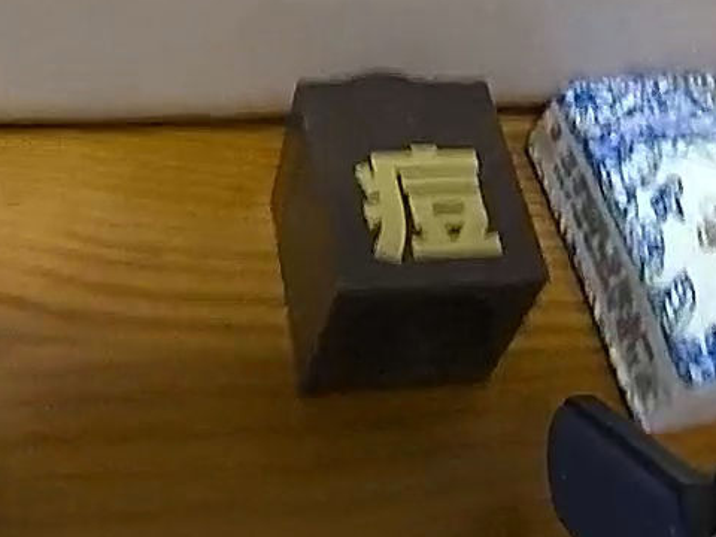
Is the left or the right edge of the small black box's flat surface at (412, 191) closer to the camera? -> left
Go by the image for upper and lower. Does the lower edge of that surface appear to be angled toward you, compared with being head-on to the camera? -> yes
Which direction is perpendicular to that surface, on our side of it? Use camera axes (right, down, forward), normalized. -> (0.19, -0.54, -0.82)
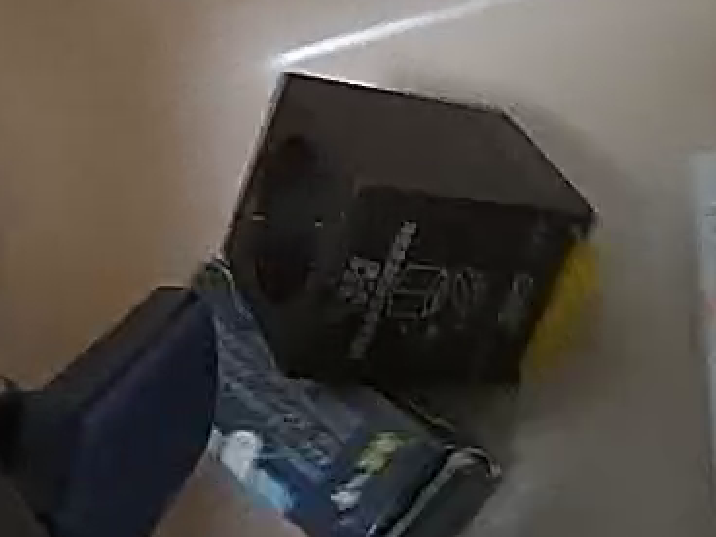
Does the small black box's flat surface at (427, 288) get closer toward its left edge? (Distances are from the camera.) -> yes
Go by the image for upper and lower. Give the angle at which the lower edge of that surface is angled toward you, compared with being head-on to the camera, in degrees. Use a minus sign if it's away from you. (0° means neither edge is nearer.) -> -33
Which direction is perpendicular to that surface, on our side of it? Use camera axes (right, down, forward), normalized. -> (0.32, 0.50, -0.80)
